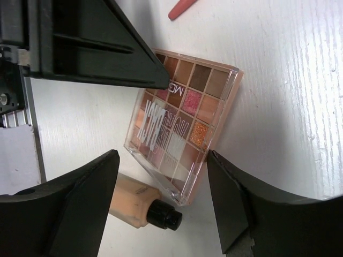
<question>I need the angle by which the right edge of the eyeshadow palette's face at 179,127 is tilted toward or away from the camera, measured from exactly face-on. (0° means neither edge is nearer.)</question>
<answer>toward by 43 degrees</answer>
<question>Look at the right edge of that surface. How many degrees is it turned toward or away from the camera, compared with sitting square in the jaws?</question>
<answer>toward by 45 degrees</answer>
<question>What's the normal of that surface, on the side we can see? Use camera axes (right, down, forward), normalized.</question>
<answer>x=-0.71, y=-0.04, z=-0.70</answer>
